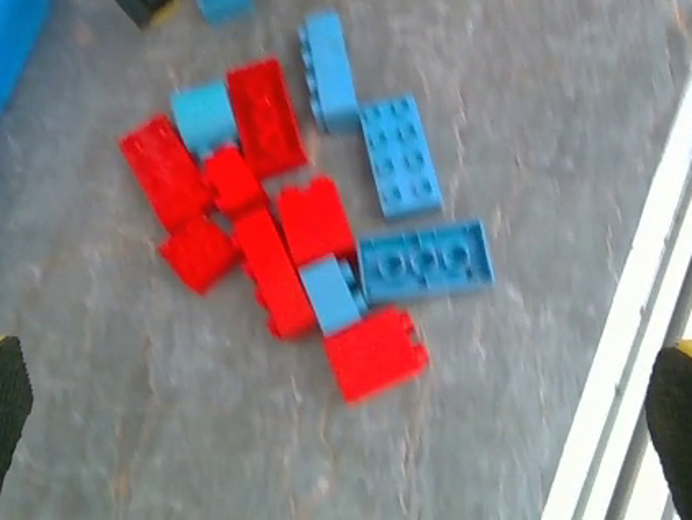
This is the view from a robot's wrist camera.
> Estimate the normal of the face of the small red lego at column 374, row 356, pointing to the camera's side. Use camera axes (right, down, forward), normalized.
[-0.13, -0.20, -0.97]
